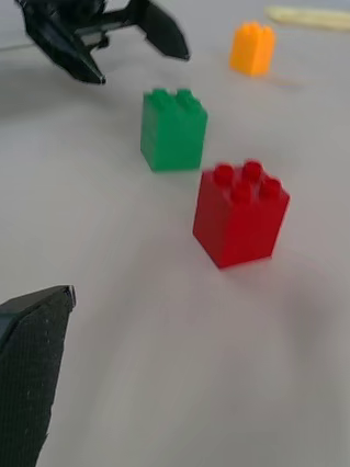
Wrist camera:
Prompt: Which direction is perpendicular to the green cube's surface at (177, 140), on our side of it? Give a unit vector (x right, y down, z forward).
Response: (0.31, 0.59, -0.74)

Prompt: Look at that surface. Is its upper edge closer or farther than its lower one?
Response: closer

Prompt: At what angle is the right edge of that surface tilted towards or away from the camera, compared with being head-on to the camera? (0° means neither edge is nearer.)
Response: away by 20°

